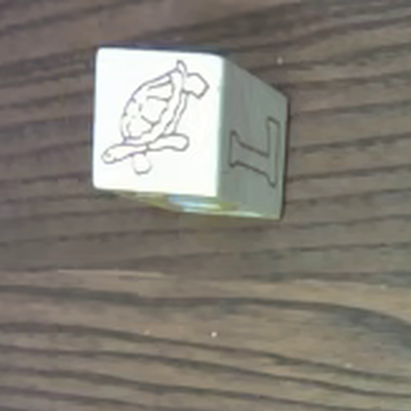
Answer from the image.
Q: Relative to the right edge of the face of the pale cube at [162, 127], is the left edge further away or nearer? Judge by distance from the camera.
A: further away
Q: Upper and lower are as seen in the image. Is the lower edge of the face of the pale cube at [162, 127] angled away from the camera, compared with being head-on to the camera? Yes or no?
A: no
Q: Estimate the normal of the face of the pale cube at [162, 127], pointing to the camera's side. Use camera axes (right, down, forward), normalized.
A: x=-0.53, y=-0.18, z=-0.83
